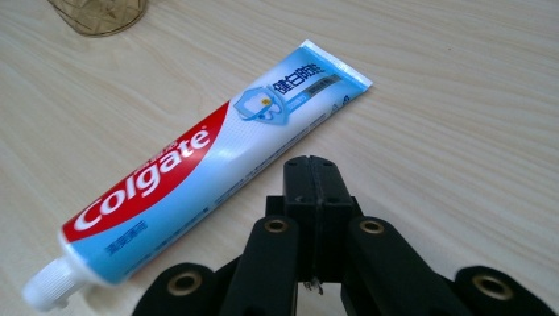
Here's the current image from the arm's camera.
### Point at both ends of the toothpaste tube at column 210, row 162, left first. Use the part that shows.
column 32, row 304 and column 349, row 51

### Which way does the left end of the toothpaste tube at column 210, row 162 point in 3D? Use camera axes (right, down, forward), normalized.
(-0.68, 0.61, -0.41)

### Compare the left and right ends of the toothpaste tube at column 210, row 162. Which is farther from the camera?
Right.

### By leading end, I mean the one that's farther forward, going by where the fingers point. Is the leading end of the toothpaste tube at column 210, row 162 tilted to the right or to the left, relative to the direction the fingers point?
Right.

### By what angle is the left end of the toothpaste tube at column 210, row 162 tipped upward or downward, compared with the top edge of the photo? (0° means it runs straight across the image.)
39° down.

